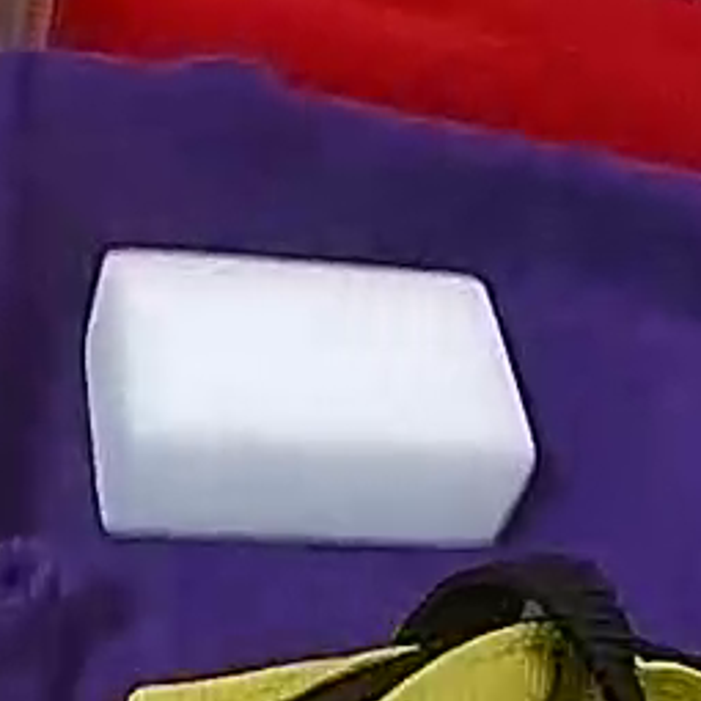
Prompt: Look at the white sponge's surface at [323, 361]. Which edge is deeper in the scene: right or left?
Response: Right

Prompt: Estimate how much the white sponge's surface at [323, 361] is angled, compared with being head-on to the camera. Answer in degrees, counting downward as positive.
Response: -41

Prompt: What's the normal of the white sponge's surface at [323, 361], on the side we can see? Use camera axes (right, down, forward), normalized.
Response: [0.26, -0.64, -0.72]

